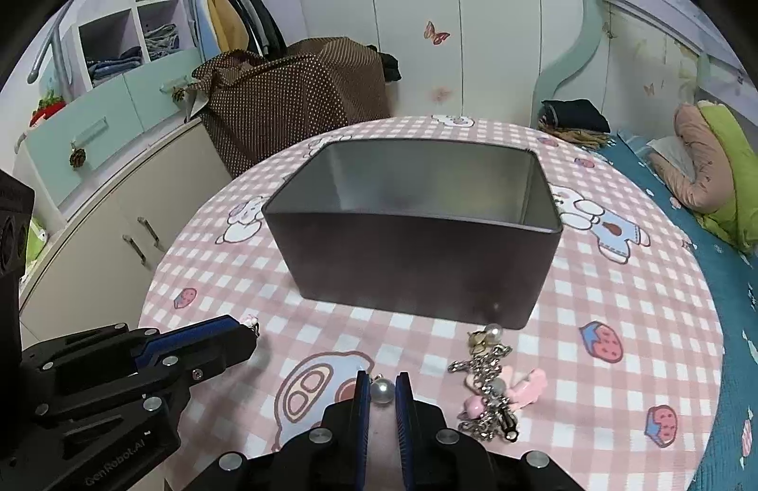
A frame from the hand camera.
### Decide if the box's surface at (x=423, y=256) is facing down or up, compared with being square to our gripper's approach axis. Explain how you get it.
Normal (right, down, forward): x=-0.27, y=0.64, z=-0.72
Fingers: x=0.00, y=-0.05, z=1.00
Result: Down

